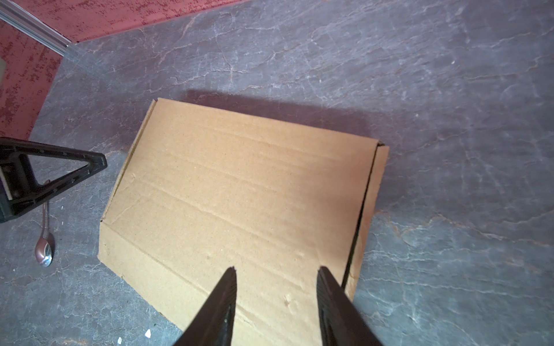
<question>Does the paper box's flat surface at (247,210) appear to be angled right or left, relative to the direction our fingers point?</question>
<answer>left</answer>
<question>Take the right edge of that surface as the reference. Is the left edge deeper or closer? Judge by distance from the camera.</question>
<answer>deeper</answer>
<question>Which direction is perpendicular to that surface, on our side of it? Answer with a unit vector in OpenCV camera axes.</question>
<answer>[-0.29, -0.24, -0.92]</answer>
